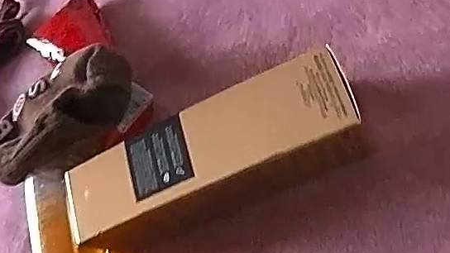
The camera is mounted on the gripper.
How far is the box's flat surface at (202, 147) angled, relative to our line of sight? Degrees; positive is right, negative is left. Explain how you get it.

Normal (right, down, forward): x=-0.41, y=-0.34, z=-0.85
Result: -28

